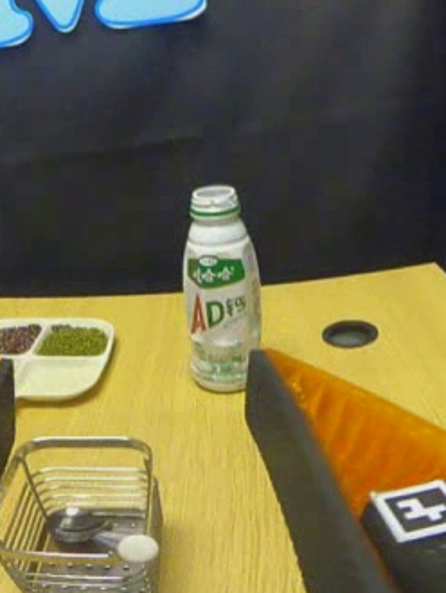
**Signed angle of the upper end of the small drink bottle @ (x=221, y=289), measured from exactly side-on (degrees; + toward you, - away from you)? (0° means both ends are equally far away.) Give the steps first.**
Ends: upper (x=215, y=185); lower (x=224, y=393)
Axis, lower to upper (right, down, forward): (-0.04, -0.92, -0.39)
Result: 23

